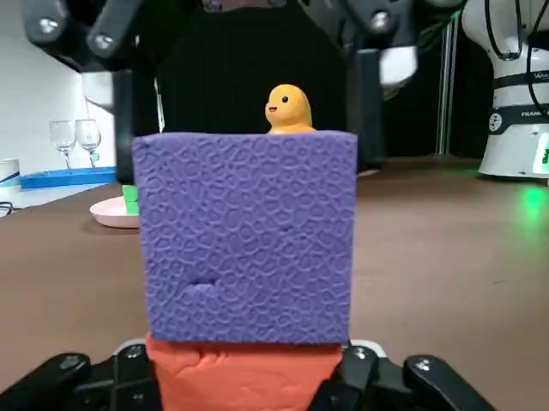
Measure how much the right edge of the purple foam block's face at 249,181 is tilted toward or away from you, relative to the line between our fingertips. 1 deg toward me
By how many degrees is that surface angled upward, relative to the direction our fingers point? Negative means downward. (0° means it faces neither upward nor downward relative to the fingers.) -3
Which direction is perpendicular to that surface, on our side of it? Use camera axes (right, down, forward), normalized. (-0.05, 0.17, -0.98)
